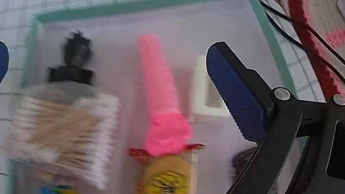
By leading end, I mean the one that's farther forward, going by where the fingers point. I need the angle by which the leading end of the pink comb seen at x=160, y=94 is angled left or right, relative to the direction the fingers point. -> Left by 2°
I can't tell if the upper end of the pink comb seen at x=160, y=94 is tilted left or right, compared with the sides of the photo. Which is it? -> Left
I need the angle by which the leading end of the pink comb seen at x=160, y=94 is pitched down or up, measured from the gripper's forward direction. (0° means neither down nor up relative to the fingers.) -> Up by 14°
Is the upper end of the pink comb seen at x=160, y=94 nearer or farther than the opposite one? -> Farther
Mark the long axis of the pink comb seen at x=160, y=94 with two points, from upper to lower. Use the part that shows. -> x=146, y=34 and x=173, y=153
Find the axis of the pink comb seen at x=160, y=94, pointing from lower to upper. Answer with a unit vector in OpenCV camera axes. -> [-0.24, -0.85, 0.47]
